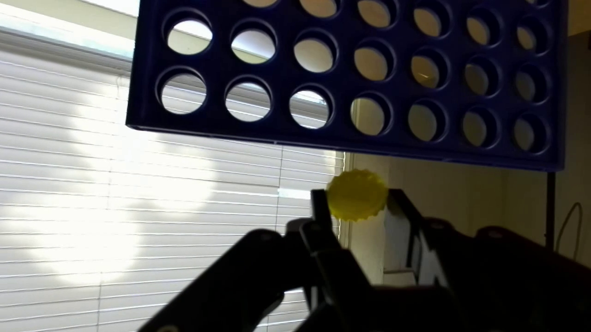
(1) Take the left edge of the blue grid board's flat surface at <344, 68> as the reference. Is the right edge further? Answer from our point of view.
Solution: Yes.
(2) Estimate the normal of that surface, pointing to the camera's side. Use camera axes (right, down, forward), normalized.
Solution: x=0.16, y=-0.06, z=-0.98
